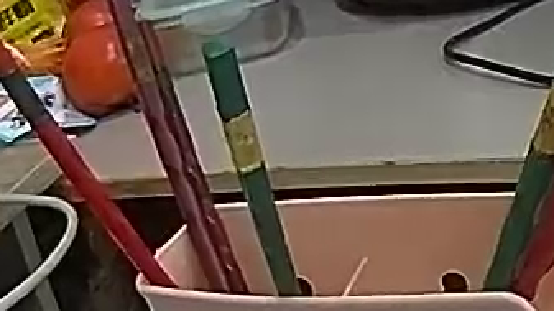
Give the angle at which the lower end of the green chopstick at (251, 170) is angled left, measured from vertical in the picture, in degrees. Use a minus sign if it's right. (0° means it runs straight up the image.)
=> -16
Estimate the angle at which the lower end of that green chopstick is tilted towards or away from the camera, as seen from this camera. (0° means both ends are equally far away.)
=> 46 degrees away.
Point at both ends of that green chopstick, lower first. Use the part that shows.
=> (290, 297) and (215, 42)
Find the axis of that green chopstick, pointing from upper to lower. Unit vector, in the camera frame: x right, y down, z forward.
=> (0.19, 0.69, 0.70)
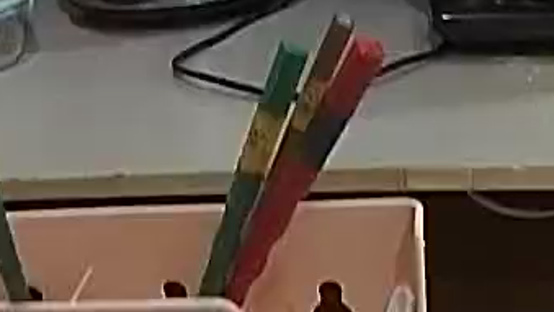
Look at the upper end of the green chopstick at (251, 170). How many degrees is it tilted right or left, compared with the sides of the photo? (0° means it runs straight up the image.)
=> 19 degrees right.
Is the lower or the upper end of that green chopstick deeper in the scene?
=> Lower.
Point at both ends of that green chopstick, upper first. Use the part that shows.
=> (296, 43) and (207, 297)
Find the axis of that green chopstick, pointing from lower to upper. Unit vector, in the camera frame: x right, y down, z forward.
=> (0.30, -0.82, -0.48)
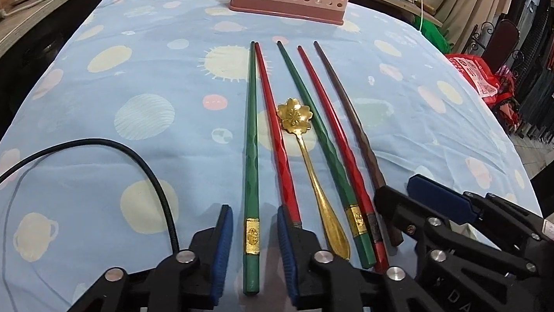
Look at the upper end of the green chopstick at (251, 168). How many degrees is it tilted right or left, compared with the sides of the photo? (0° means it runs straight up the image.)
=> 0 degrees.
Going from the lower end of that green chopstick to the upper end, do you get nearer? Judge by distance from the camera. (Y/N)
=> N
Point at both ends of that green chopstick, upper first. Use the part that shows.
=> (252, 41) and (251, 294)
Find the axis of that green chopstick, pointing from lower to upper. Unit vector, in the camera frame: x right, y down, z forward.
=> (-0.06, -0.80, 0.60)
